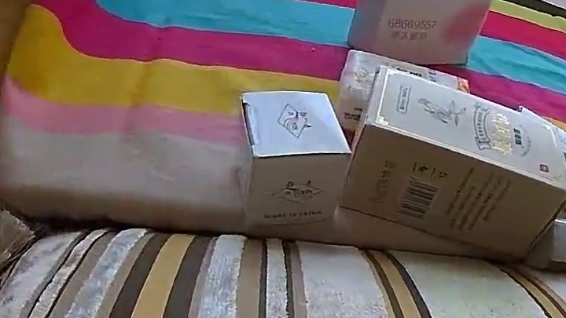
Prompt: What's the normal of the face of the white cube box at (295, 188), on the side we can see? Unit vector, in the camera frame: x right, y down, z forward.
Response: x=0.14, y=0.66, z=-0.74

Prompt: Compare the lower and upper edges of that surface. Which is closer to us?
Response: Upper

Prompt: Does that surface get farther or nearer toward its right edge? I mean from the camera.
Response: Farther

